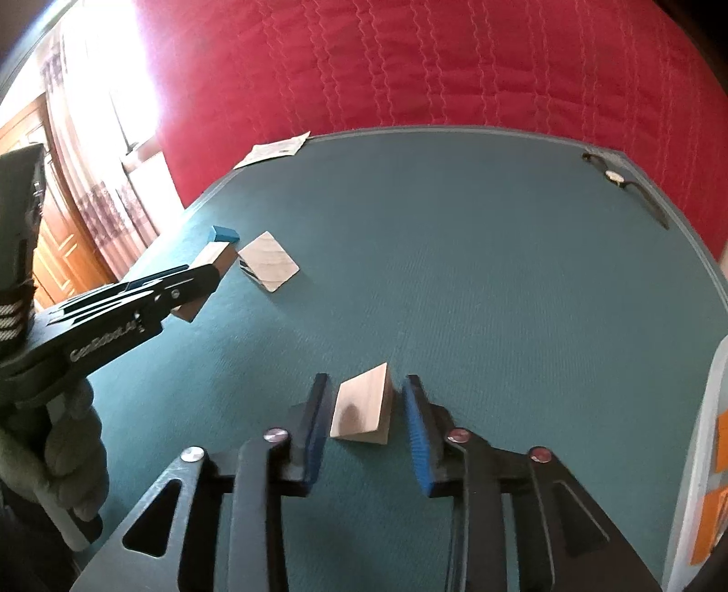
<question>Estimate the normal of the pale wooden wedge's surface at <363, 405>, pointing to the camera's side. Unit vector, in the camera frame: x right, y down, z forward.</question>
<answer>(-0.69, -0.49, -0.52)</answer>
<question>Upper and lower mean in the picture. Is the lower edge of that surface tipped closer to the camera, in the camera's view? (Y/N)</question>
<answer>Y</answer>
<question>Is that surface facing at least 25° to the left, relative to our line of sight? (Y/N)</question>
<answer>Y</answer>
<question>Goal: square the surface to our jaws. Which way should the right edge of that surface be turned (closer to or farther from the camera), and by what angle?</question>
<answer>turn it farther from the camera by 44°</answer>
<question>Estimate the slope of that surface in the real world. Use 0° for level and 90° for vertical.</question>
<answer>33°</answer>
